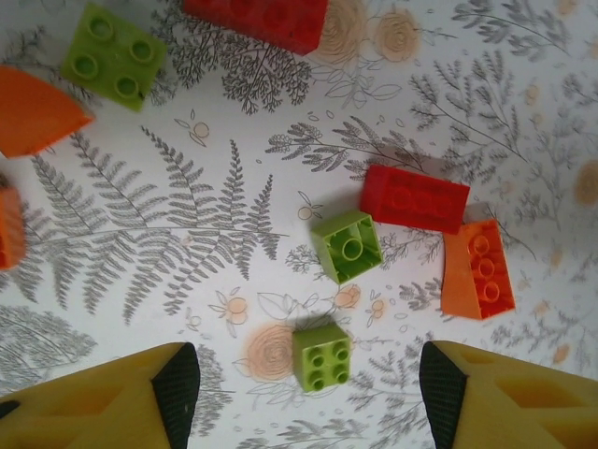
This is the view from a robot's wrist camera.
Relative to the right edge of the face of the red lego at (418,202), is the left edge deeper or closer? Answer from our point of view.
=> closer
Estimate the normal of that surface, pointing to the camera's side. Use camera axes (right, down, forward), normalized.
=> x=0.36, y=0.23, z=-0.91
